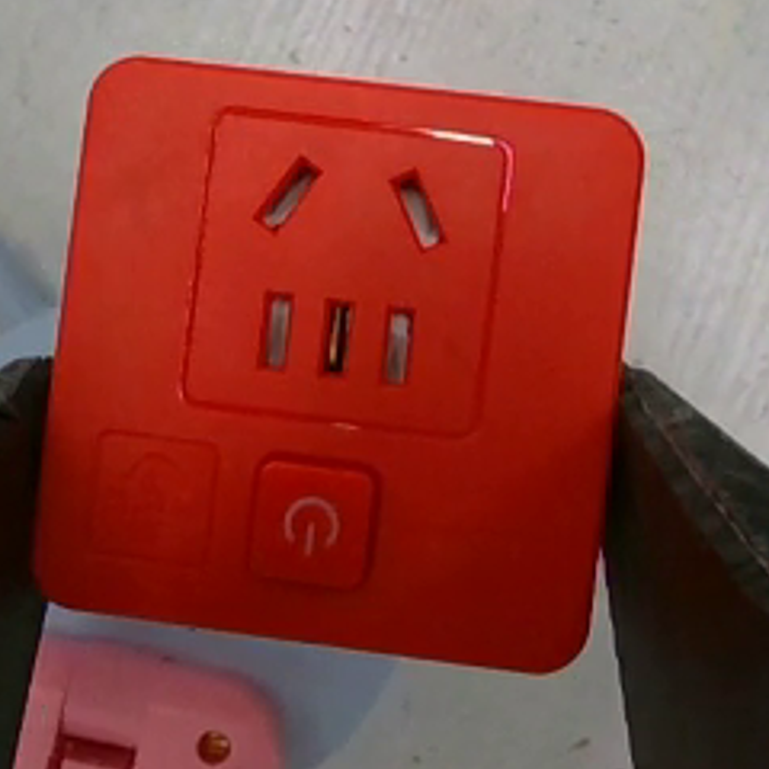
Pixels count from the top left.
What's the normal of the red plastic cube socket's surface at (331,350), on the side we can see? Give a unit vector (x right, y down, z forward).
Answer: (-0.03, 0.05, -1.00)
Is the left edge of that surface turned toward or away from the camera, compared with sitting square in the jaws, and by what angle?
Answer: 1 degree away from the camera
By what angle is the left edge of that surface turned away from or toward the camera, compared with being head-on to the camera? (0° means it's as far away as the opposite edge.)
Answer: 4 degrees away from the camera
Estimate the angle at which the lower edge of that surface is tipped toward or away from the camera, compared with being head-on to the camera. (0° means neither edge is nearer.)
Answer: 1 degree away from the camera
